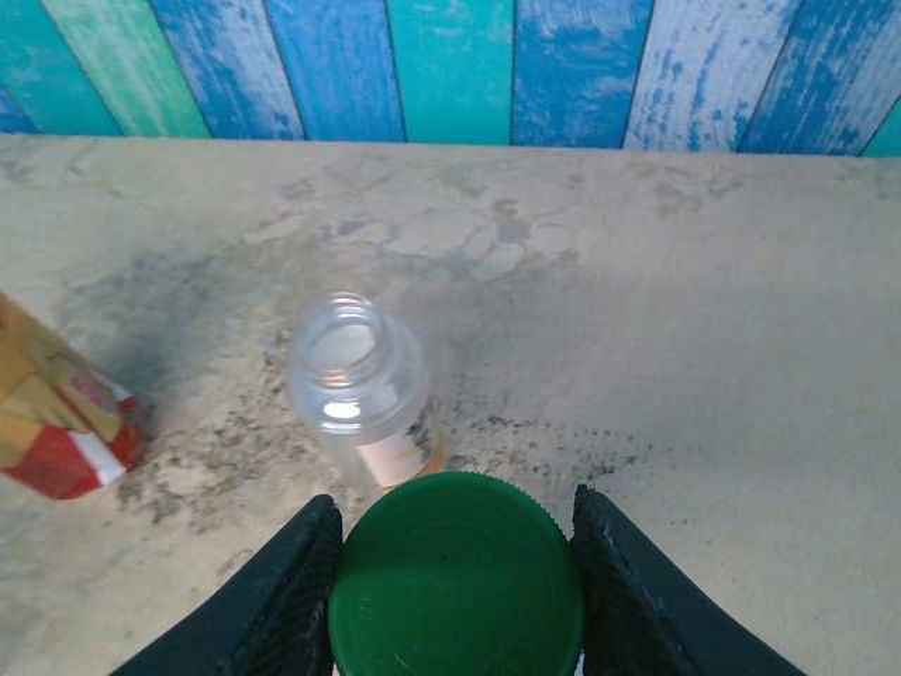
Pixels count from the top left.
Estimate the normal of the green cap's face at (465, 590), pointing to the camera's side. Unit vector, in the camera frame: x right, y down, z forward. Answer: (-0.06, -0.49, -0.87)
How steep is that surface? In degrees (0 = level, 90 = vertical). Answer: 3 degrees
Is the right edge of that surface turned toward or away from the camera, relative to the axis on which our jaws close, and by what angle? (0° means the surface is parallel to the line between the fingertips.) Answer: toward by 2 degrees
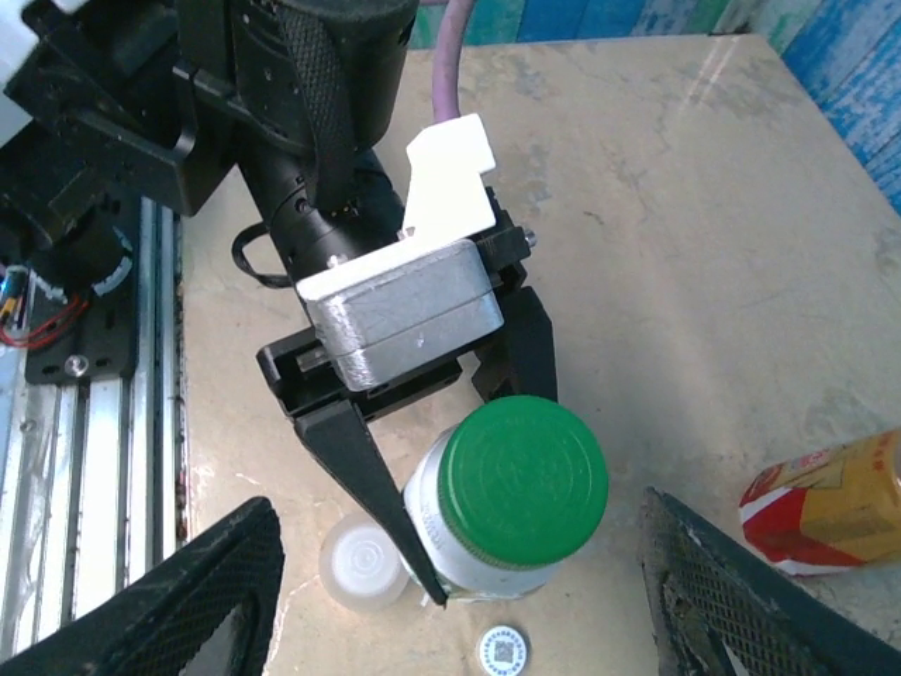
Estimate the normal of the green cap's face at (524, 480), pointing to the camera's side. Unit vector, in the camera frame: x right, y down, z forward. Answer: (0.11, -0.32, -0.94)
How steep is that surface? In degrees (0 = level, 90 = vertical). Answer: 9 degrees
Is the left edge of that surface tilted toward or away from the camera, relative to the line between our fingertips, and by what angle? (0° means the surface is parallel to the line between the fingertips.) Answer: toward by 8 degrees
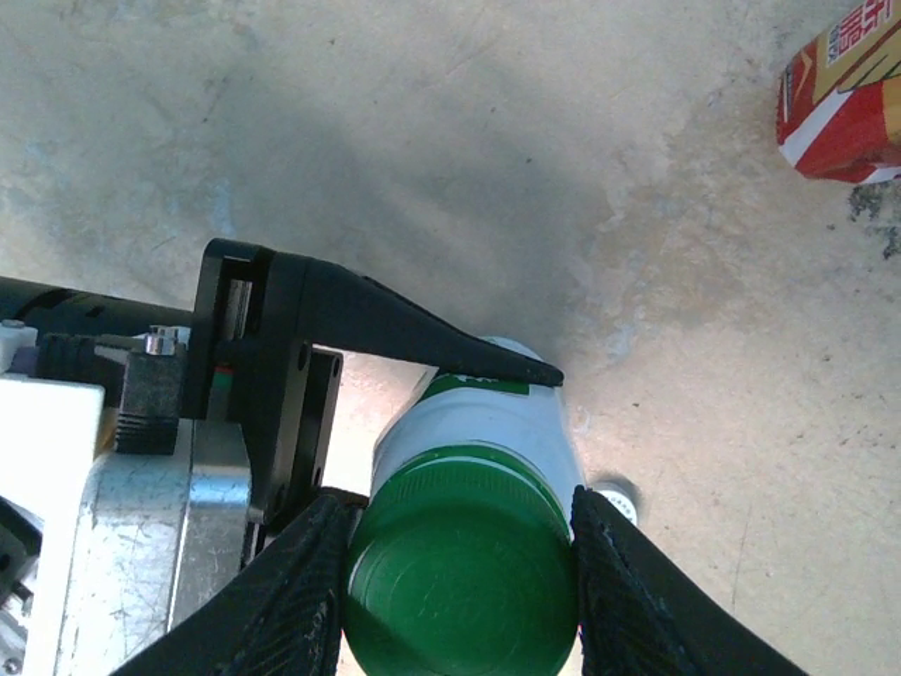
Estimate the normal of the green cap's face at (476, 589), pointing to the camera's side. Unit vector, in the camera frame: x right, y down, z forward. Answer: (0.02, 0.05, -1.00)
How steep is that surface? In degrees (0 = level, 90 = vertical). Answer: 8 degrees
